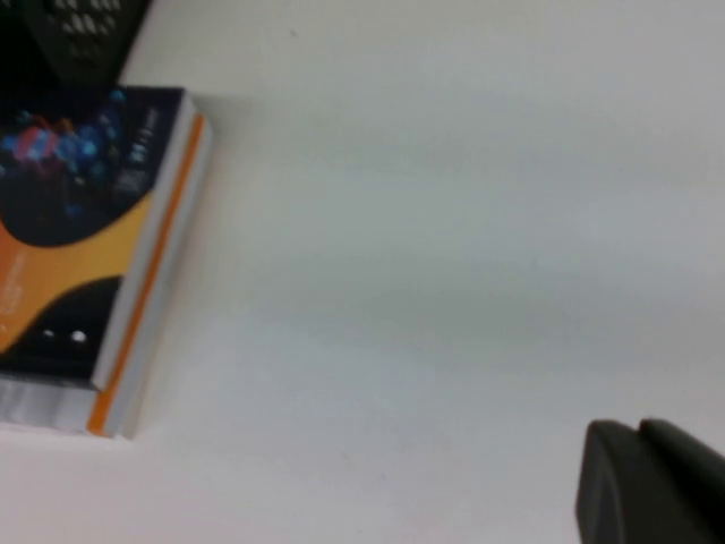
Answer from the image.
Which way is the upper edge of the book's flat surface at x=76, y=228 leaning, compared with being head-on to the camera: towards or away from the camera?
away

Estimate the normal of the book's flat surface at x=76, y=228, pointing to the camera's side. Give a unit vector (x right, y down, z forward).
x=-0.04, y=-0.48, z=-0.88

